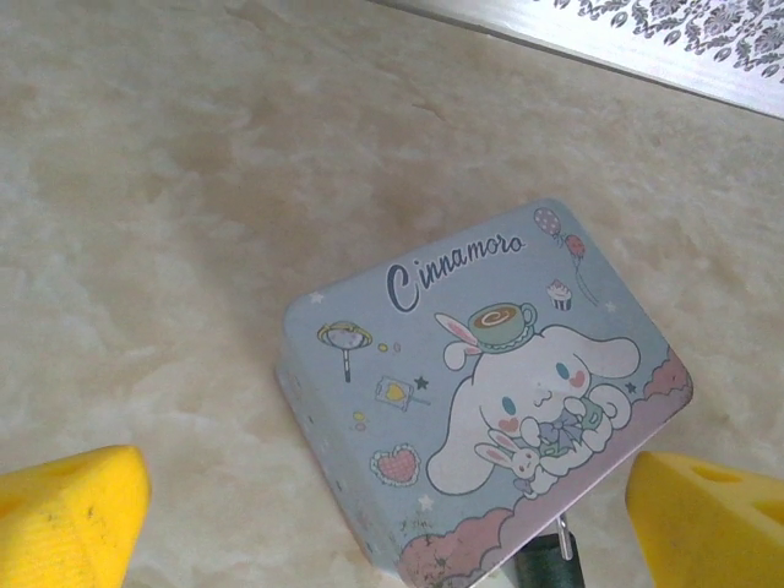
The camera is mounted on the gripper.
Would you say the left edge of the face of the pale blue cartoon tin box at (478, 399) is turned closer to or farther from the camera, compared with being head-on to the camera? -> Closer.
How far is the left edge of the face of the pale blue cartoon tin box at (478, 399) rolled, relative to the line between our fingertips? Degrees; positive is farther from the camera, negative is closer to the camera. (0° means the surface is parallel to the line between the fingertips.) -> -16
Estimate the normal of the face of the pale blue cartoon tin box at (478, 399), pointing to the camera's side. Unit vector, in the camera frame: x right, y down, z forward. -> [0.28, -0.42, -0.86]
